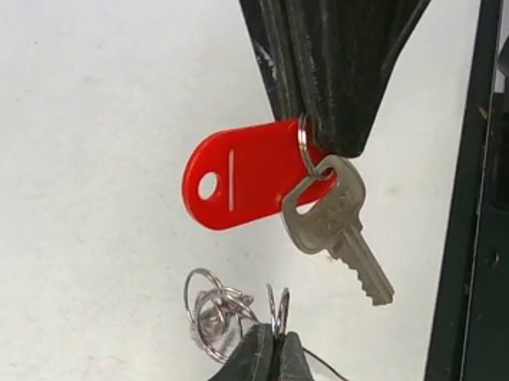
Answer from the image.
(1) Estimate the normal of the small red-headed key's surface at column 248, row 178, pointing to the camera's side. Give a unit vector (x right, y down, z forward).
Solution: [0.62, 0.20, -0.76]
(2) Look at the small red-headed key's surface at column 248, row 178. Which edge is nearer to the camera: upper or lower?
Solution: The upper edge.
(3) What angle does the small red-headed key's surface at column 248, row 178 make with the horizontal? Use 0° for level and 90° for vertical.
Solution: 65 degrees.
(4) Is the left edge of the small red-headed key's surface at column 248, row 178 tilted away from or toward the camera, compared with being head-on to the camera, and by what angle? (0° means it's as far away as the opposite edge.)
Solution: 39 degrees toward the camera.
